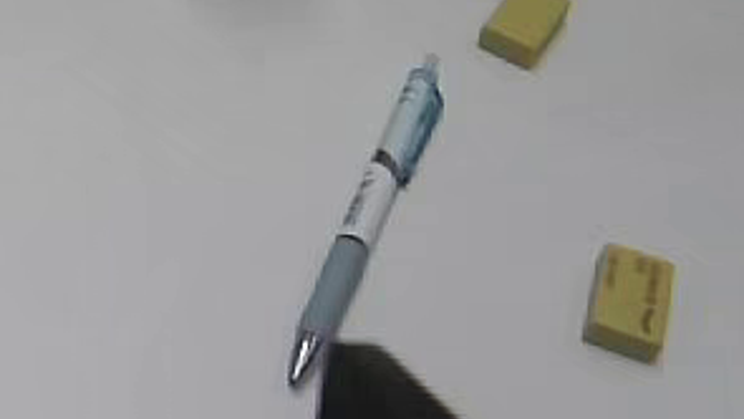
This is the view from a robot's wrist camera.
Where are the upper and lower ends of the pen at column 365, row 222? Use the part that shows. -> column 441, row 59 and column 290, row 384
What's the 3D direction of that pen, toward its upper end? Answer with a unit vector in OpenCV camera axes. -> x=0.33, y=-0.72, z=0.61
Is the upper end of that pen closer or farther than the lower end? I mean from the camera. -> farther
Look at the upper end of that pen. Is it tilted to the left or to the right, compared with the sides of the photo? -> right
